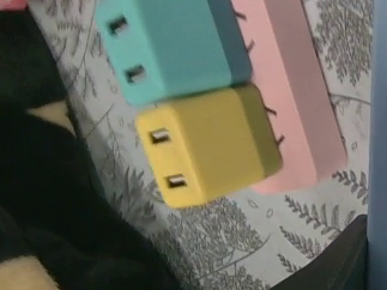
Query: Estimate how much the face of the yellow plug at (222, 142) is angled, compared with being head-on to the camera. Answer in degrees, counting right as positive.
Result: 37
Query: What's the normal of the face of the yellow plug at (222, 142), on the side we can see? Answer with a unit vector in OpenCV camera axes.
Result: (0.56, -0.16, -0.81)
